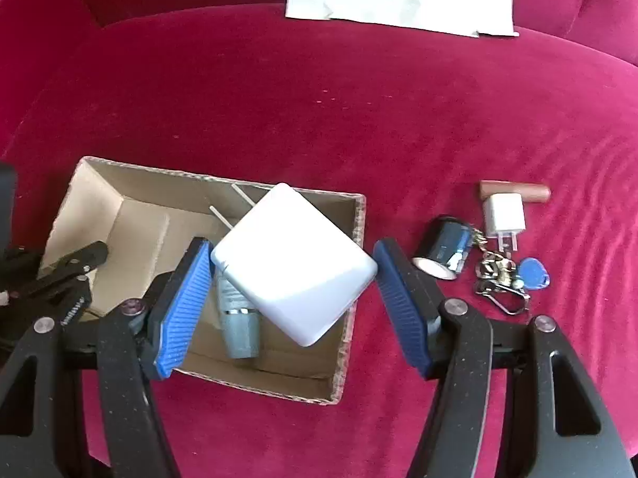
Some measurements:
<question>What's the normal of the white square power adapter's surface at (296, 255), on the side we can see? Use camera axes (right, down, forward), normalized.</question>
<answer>(0.05, -0.15, -0.99)</answer>
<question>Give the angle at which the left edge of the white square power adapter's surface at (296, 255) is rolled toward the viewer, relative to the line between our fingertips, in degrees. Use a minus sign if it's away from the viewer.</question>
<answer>-1</answer>
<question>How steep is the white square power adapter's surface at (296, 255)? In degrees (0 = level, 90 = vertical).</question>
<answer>10 degrees</answer>
